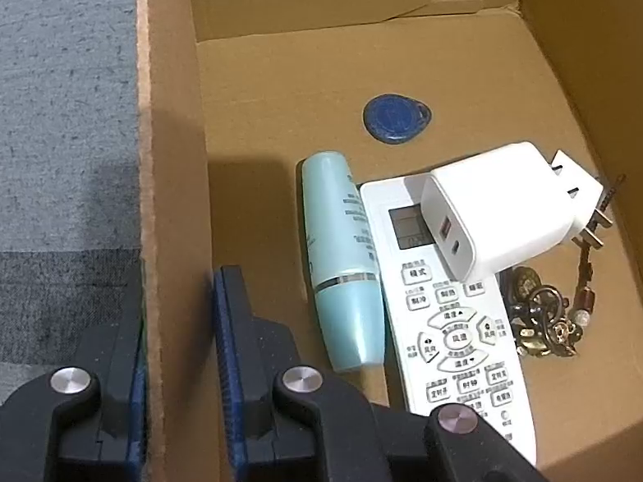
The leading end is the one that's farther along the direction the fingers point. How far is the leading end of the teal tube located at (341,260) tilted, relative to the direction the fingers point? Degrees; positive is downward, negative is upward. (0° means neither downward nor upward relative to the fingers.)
-44
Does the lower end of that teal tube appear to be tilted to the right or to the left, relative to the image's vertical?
To the right
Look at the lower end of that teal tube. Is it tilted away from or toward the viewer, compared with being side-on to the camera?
Toward the viewer
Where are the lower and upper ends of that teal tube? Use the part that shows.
(357,368) and (320,152)
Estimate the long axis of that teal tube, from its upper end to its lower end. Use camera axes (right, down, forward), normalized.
[0.16, 0.93, -0.33]
